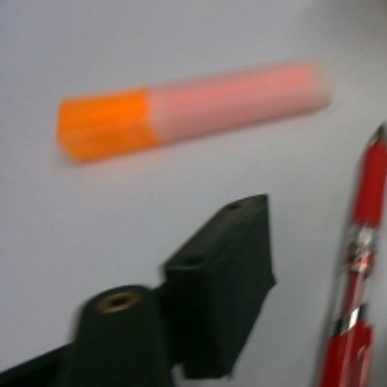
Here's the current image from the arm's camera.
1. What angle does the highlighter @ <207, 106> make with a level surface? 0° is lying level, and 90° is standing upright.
1 degree
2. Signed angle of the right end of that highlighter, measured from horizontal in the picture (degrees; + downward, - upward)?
-12
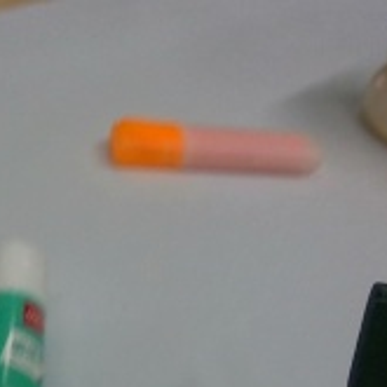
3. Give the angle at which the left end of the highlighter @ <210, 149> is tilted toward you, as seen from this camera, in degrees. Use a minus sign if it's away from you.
24
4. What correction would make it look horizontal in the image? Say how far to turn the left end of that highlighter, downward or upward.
Turn it 4 degrees downward
